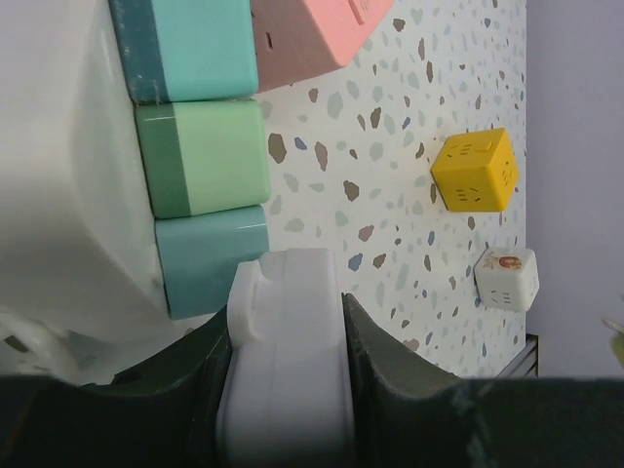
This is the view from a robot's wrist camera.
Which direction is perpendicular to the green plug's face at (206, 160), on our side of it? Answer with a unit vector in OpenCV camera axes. (0.26, 0.30, -0.92)
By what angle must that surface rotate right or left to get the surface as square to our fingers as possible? Turn it left by 17 degrees
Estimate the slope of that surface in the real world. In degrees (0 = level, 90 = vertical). 31 degrees
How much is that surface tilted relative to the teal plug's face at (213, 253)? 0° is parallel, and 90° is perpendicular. 7 degrees
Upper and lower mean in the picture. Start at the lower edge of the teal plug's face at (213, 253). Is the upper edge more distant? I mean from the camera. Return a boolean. False
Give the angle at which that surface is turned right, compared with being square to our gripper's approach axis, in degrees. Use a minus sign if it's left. 21
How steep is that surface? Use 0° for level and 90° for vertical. 27 degrees
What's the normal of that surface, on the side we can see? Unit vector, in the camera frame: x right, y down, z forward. (0.30, 0.18, -0.94)
